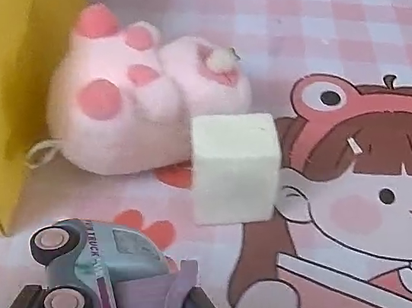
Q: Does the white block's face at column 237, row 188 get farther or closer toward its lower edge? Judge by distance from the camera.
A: farther
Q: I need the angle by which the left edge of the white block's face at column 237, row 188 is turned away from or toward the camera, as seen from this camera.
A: 3 deg toward
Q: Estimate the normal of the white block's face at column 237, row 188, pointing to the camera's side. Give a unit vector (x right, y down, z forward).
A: x=0.00, y=0.70, z=-0.72
